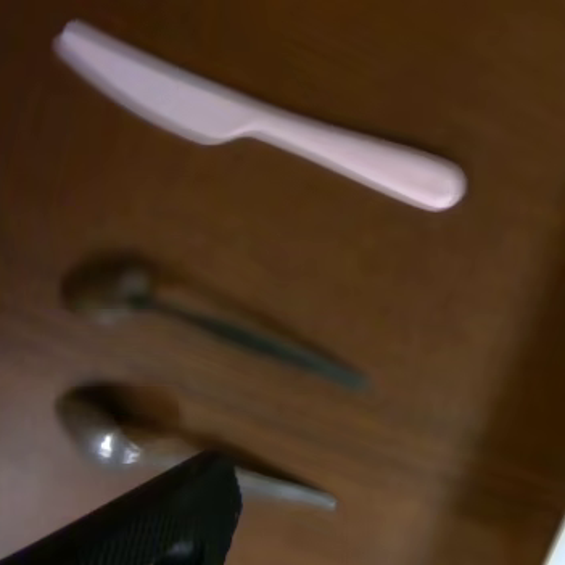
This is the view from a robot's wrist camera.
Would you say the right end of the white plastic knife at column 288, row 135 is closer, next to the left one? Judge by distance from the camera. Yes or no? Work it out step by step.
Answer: Ends: right column 463, row 193; left column 52, row 57
Axis, left to right (right, down, forward): (0.94, 0.29, -0.20)
Result: Yes
